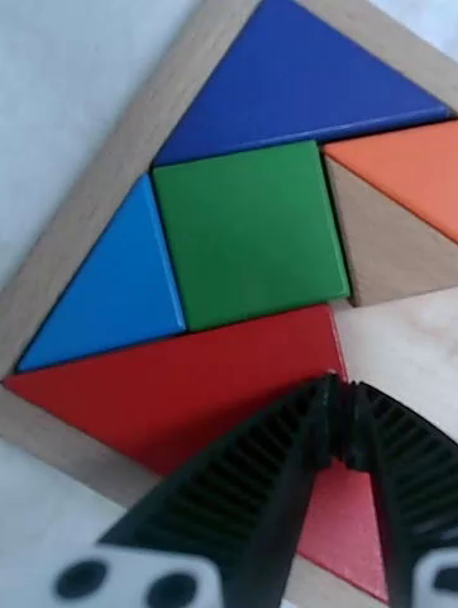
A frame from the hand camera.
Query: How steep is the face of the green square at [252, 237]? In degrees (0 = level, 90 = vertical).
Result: 2 degrees
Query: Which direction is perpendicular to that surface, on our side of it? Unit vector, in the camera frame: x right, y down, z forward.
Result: x=-0.09, y=0.00, z=-1.00
